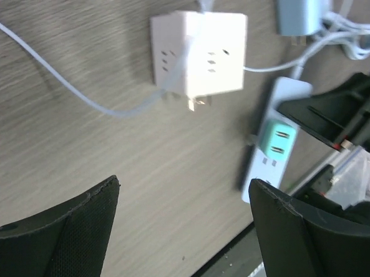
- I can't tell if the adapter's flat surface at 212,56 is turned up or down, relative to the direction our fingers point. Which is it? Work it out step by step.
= Normal (right, down, forward): (0.53, 0.30, -0.79)
Fingers: (0.01, -0.74, 0.68)
Result: up
